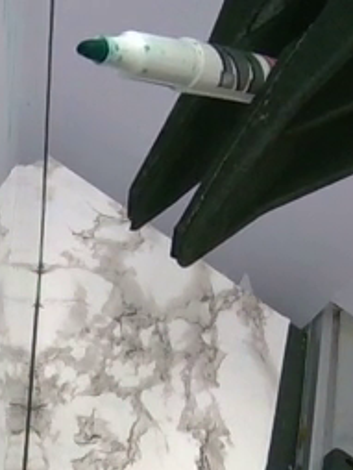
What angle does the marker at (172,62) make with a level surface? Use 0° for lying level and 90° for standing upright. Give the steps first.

Ends: left (78,44); right (269,81)
Axis, right to left (right, down, forward): (-0.51, 0.04, -0.86)
Up: (0.55, -0.73, -0.41)
Result: 2°

